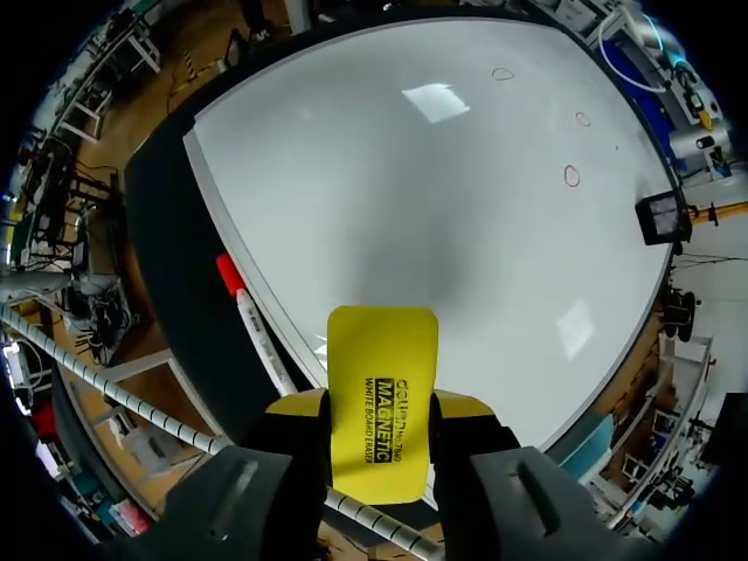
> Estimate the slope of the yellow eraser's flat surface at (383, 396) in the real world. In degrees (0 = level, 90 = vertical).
9 degrees
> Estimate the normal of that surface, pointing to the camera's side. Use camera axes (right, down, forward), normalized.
(-0.02, -0.18, -0.98)
